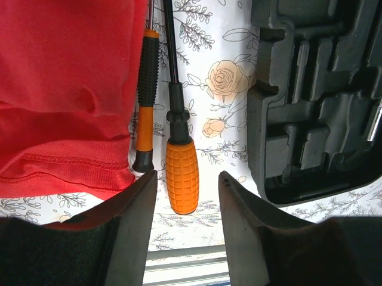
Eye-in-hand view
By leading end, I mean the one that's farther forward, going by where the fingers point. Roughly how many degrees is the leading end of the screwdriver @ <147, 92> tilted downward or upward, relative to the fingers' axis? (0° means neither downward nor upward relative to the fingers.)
Upward by 62°
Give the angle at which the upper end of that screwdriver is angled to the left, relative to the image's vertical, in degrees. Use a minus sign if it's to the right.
-3
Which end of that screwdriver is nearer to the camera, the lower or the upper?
The upper end
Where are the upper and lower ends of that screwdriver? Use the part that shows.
<152, 0> and <143, 172>
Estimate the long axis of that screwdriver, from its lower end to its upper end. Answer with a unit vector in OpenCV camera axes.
[0.12, -0.92, -0.36]
